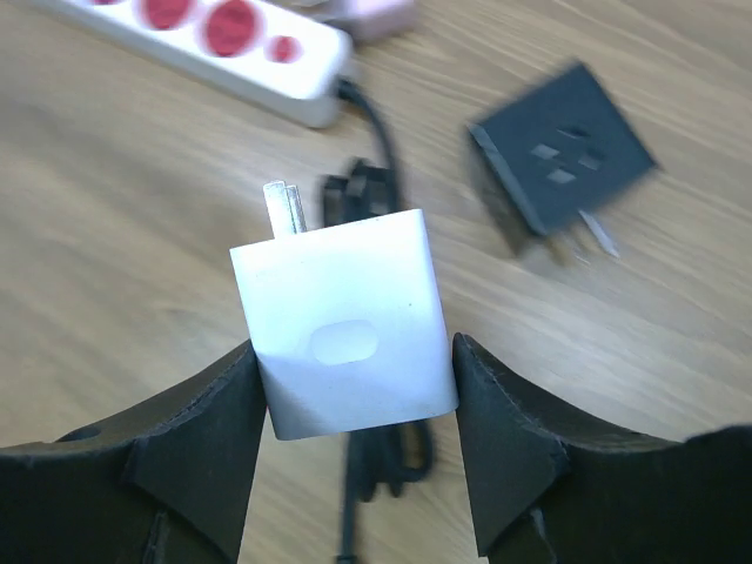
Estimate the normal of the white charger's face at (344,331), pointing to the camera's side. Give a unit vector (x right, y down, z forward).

[-0.06, 0.08, -0.99]

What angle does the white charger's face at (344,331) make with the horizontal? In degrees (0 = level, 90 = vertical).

13°

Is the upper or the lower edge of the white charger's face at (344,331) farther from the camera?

the lower edge

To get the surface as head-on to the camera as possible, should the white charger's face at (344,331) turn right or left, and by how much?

turn it 7° right

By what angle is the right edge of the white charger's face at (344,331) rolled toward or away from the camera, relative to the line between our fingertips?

3° toward the camera

